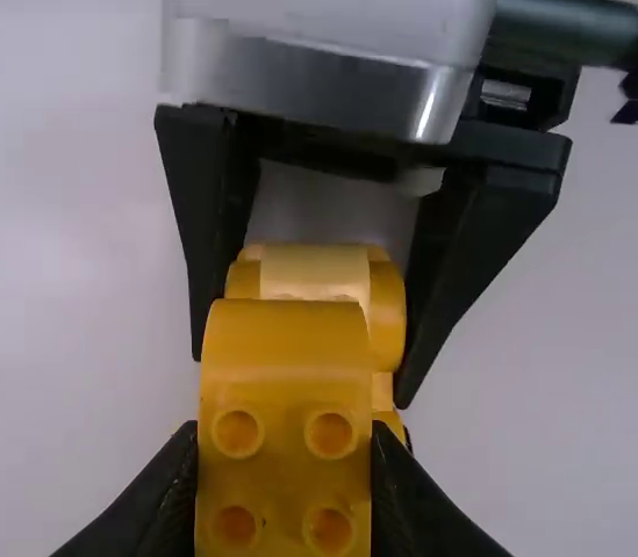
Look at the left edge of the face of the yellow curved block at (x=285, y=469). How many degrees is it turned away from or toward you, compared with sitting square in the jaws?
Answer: 0°.
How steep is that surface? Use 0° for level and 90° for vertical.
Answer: 5°.
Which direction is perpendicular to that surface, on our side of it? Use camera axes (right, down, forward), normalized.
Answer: x=0.09, y=-0.18, z=-0.98
